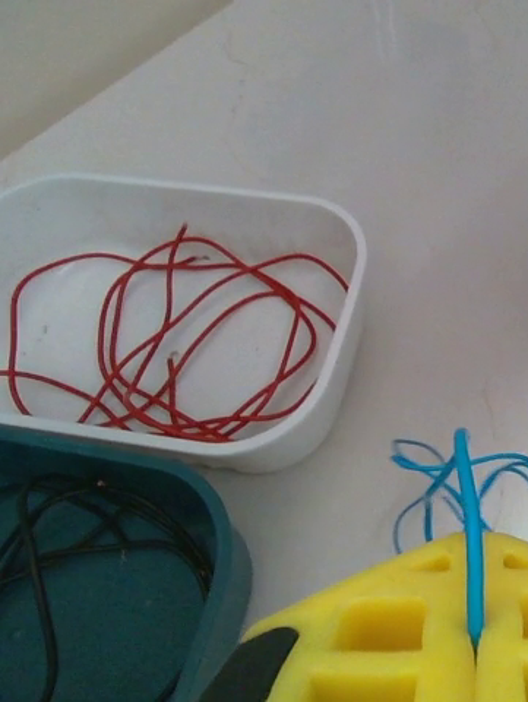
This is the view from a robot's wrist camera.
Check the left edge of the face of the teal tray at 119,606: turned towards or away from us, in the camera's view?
away
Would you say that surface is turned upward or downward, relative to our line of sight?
up
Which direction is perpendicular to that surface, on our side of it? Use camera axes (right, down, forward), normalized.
x=-0.31, y=-0.48, z=-0.82
